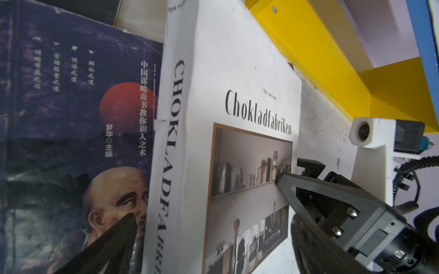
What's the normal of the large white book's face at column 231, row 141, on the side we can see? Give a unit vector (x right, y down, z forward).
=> [0.70, 0.05, -0.71]
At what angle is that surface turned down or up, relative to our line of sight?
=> 6 degrees down
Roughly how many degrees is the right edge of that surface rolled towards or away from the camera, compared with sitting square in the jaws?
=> 43 degrees away
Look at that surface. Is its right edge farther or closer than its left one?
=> farther
